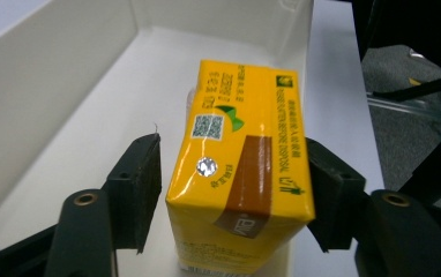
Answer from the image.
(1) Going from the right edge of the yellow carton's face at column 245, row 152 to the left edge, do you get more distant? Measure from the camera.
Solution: No.
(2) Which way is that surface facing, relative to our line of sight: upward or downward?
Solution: Up.
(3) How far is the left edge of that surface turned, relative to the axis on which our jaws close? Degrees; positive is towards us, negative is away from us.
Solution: 3
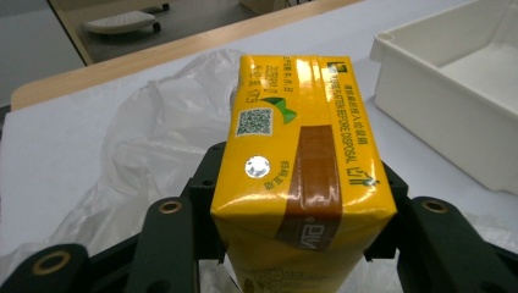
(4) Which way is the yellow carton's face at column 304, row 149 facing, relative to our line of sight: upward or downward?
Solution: Up.
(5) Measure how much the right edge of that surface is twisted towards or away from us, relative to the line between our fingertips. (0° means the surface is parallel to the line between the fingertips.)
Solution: 1 degree towards.
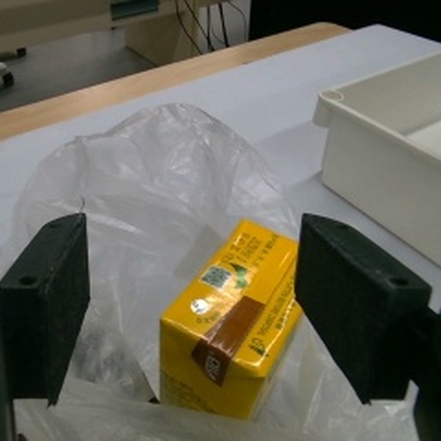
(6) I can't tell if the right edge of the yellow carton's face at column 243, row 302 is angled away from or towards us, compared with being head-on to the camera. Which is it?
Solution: Away.
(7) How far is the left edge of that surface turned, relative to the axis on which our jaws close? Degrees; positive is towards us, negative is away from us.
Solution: 0
